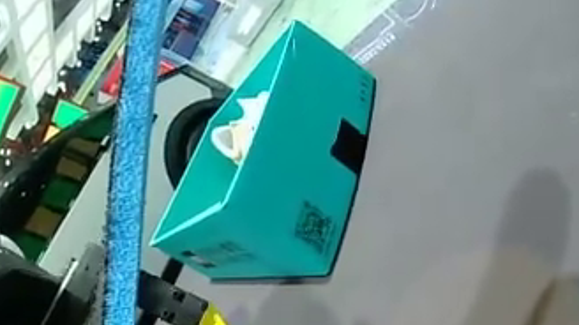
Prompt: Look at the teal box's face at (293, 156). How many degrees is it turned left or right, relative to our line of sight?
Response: Right by 35°

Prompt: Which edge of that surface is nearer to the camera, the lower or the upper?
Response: The lower edge

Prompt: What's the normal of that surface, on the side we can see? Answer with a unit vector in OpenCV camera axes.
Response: [0.54, -0.30, -0.79]

